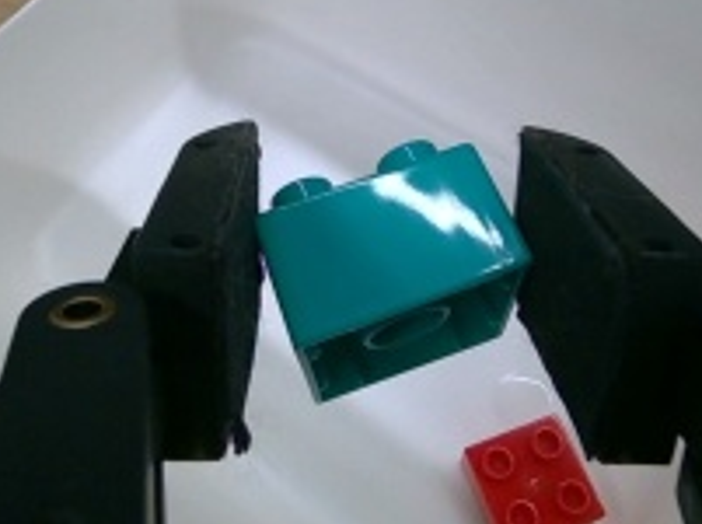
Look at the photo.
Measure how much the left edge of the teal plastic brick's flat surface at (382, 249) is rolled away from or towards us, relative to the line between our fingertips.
away from us by 3 degrees
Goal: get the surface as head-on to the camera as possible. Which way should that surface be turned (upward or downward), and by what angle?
turn it downward by 21 degrees
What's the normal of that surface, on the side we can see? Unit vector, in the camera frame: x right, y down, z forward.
x=-0.01, y=-0.34, z=-0.94
